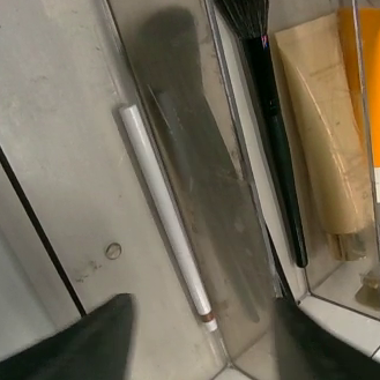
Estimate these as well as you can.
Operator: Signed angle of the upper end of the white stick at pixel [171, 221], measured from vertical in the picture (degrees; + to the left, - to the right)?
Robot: 21
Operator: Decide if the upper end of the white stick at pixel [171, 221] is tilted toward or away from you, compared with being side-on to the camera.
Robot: Toward.
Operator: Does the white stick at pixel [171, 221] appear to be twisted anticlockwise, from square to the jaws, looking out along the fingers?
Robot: Yes.
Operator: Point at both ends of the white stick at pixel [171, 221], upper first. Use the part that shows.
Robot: [127, 106] and [213, 331]
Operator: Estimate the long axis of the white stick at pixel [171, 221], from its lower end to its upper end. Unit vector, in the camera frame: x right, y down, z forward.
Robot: (-0.30, -0.87, -0.39)
